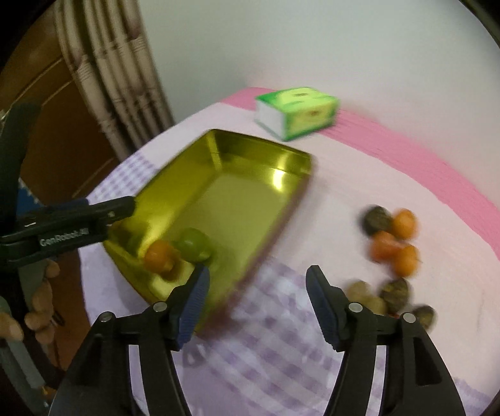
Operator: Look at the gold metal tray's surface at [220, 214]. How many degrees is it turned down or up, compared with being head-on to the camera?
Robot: 35° up
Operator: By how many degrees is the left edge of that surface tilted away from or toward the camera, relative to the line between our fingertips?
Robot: 5° away
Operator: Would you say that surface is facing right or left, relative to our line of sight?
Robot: left
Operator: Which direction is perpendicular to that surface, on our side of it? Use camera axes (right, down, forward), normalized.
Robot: [-0.11, -0.59, -0.80]
